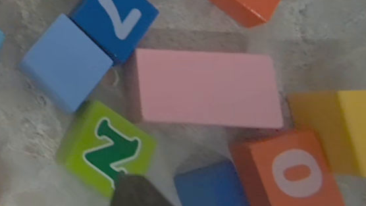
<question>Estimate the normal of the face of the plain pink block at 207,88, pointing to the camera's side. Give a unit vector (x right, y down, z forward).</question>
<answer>(0.45, -0.04, -0.89)</answer>
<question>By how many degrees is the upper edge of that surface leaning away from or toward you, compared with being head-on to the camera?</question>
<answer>Away by 5 degrees.</answer>
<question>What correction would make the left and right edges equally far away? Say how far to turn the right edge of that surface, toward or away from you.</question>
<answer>Turn it toward me by 29 degrees.</answer>
